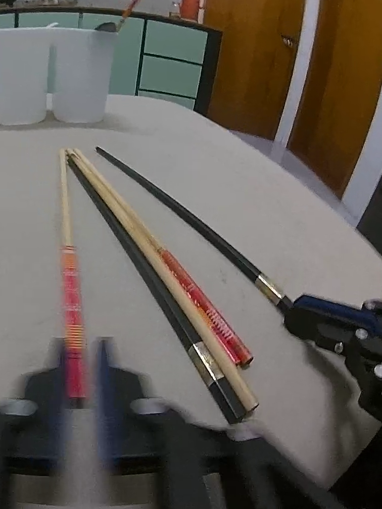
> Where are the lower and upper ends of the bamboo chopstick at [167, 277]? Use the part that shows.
[253, 409] and [70, 150]
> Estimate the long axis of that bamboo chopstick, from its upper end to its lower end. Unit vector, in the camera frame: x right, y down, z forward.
x=0.54, y=0.64, z=-0.55
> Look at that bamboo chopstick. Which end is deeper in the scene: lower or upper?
Upper.
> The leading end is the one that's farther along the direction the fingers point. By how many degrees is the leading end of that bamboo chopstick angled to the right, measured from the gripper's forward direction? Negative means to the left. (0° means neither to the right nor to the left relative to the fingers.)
-21
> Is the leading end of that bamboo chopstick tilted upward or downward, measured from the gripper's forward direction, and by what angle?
Up by 29°.
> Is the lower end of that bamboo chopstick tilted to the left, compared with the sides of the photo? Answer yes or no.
No.
